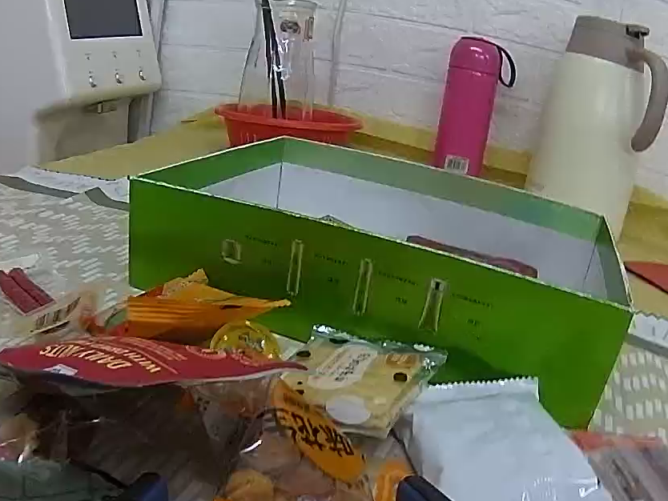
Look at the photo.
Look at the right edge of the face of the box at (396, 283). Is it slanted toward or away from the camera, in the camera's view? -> Toward.
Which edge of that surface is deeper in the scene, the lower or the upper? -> Lower.
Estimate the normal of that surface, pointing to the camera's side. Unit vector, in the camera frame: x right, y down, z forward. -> (-0.36, 0.28, -0.89)
